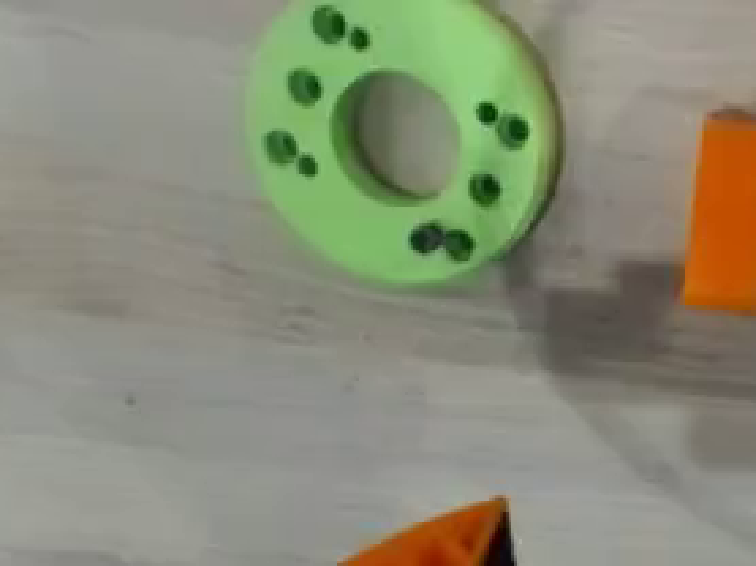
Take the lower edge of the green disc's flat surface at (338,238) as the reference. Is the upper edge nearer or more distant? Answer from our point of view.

nearer

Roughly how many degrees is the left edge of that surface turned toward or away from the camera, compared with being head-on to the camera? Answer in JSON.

{"direction": "away", "degrees": 20}

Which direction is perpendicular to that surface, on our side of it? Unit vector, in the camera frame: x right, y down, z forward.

x=-0.31, y=0.20, z=-0.93

